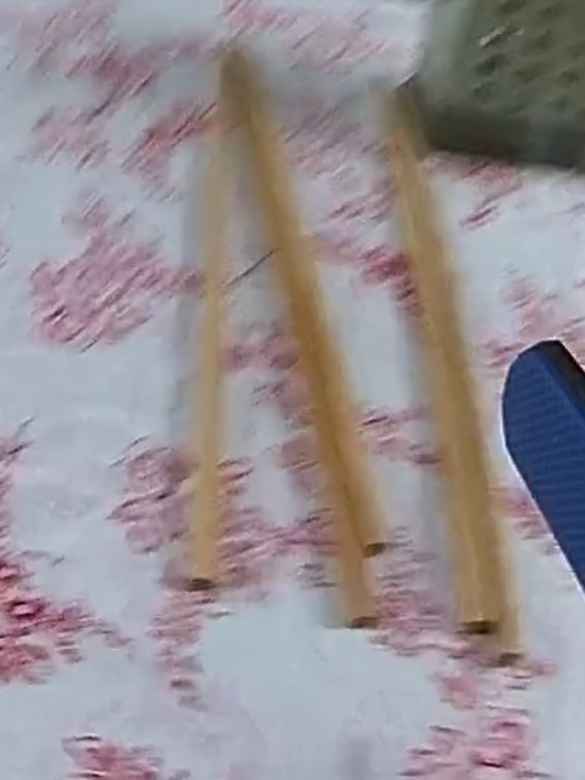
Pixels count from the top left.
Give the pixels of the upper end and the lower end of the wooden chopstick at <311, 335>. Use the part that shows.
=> <234, 47> and <379, 621>
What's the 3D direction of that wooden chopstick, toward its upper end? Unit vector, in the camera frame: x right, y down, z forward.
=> x=-0.18, y=-0.79, z=0.59
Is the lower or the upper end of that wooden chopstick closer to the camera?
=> lower
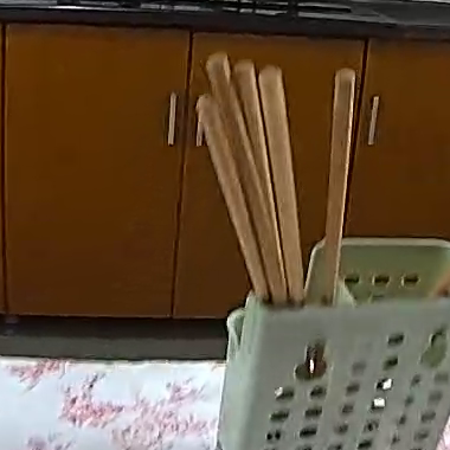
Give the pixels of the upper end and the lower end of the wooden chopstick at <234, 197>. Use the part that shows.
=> <204, 94> and <264, 301>
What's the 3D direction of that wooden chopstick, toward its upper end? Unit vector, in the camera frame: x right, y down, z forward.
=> x=-0.21, y=-0.67, z=-0.71
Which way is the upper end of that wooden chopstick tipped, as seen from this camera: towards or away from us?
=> towards
